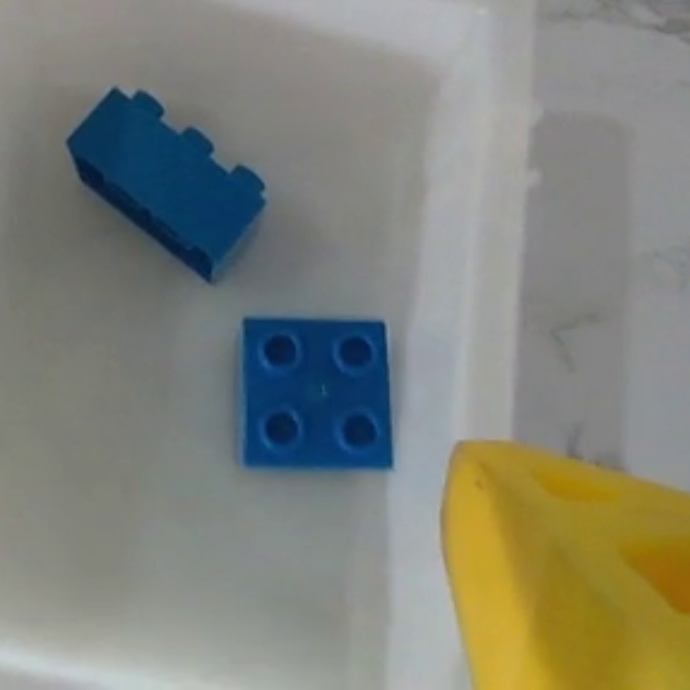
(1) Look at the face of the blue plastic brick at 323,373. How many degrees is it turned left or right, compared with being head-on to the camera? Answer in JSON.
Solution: {"direction": "right", "degrees": 8}
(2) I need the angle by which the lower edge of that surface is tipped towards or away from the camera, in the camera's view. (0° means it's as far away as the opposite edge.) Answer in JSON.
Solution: {"direction": "towards", "degrees": 7}
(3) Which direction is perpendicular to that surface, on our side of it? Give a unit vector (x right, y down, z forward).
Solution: [0.15, -0.15, -0.98]
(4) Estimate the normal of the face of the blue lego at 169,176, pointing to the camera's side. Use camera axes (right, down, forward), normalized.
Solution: [0.17, -0.12, -0.98]
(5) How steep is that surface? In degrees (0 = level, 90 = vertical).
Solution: 2°
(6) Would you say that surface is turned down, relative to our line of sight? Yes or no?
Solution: No
